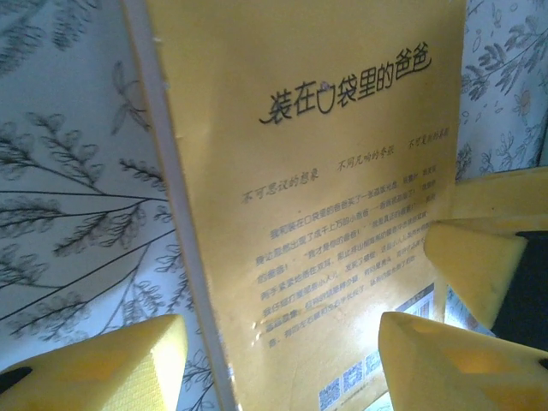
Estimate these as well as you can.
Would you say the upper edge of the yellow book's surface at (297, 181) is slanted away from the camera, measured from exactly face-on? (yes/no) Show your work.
Normal (right, down, forward): (0.54, 0.20, -0.82)
Result: no
